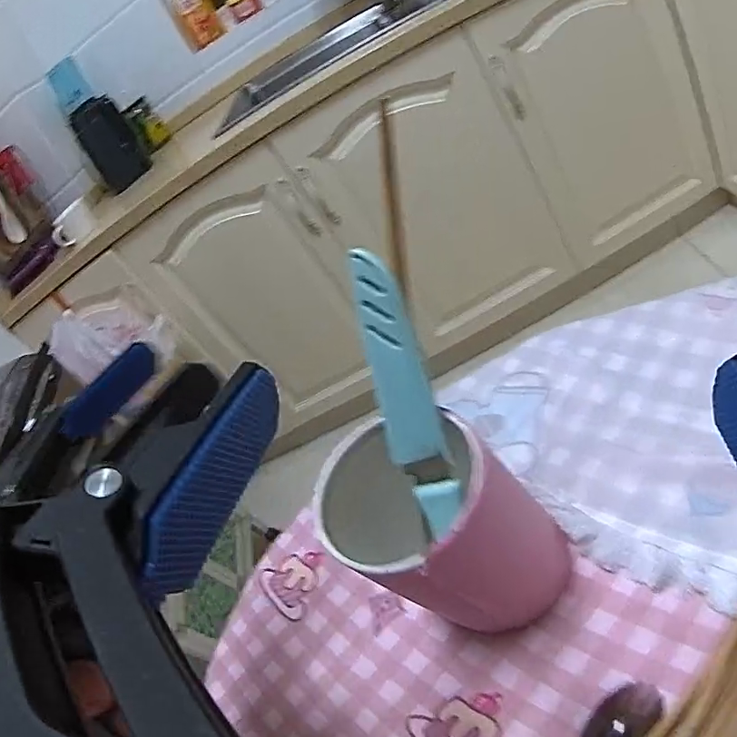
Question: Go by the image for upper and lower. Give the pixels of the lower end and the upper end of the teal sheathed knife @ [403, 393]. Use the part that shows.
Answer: [448, 537] and [365, 246]

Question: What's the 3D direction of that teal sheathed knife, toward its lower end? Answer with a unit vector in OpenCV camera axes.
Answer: [0.25, 0.94, 0.25]

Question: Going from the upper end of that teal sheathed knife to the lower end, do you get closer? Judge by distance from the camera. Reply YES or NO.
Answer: NO

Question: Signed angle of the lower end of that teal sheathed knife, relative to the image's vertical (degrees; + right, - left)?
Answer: 16

